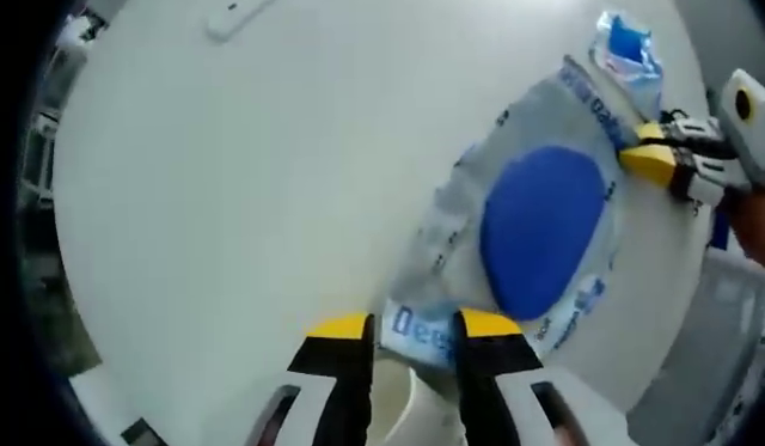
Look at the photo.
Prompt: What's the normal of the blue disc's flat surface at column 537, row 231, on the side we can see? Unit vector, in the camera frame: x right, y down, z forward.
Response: (0.02, 0.01, -1.00)

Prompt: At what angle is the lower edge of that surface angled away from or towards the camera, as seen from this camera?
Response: 2° away from the camera.

